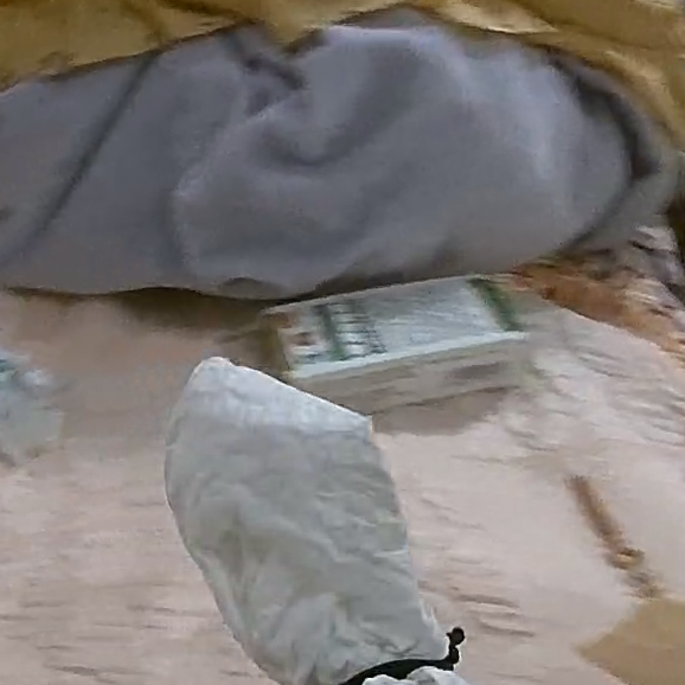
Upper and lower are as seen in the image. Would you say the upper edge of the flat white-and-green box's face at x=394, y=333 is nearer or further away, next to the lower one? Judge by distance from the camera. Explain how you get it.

Normal (right, down, forward): x=-0.02, y=-0.75, z=-0.66
Result: further away

